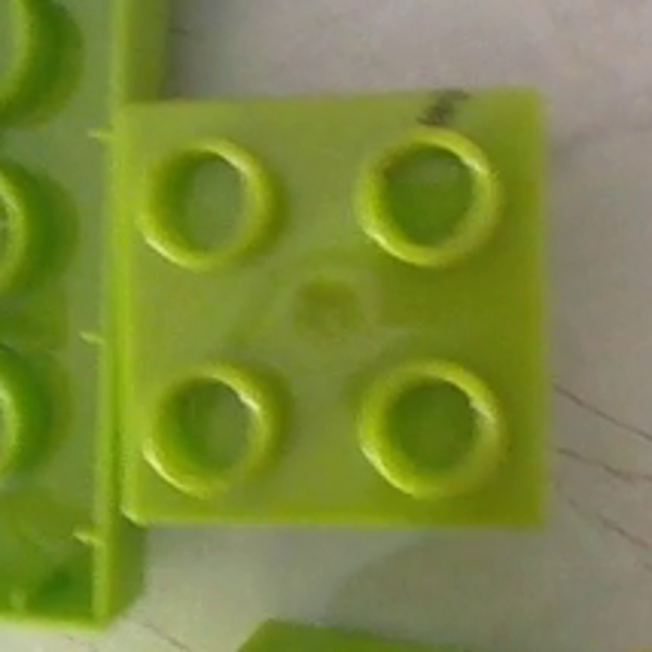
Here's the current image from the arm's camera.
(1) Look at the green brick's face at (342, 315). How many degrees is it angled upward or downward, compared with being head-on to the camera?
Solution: 2° downward
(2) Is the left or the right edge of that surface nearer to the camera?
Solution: the right edge
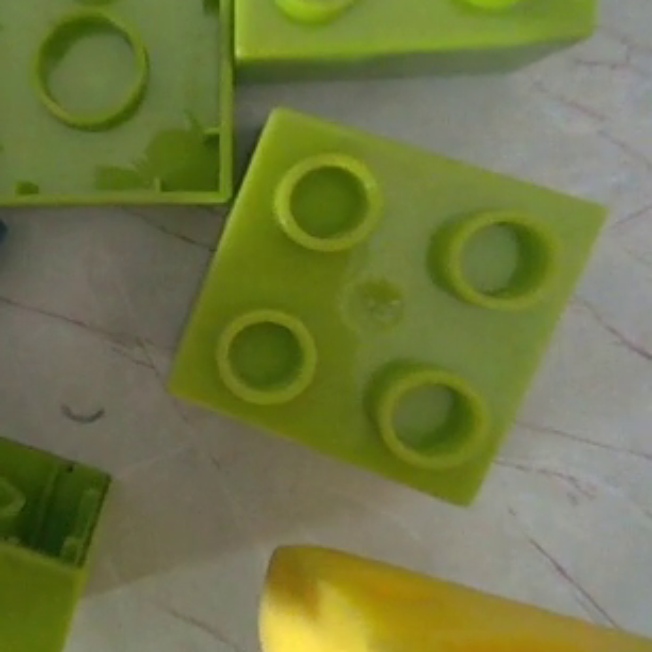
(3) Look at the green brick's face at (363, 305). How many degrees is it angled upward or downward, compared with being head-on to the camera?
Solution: 7° downward
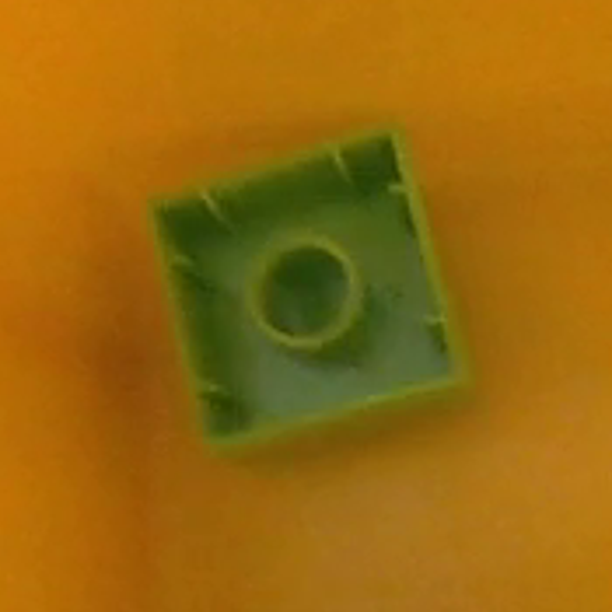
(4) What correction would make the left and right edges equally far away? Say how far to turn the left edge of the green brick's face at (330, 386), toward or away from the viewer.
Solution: turn it 10° toward the viewer
